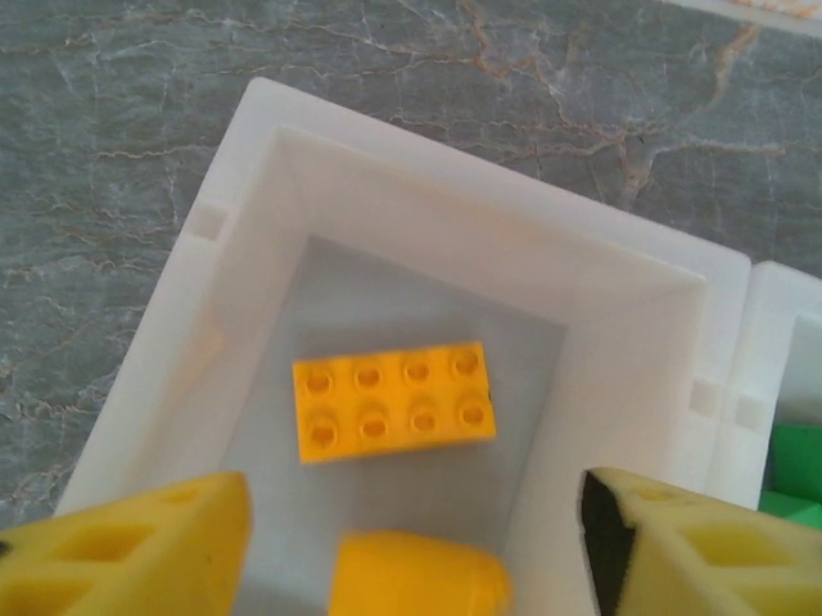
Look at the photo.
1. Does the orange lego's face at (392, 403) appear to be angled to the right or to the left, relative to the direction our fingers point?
to the right
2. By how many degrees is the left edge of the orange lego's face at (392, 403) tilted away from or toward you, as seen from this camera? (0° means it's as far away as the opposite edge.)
toward me by 4°
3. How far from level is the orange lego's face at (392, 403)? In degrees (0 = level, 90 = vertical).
2°
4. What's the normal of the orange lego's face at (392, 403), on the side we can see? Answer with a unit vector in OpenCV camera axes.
x=0.11, y=-0.22, z=-0.97
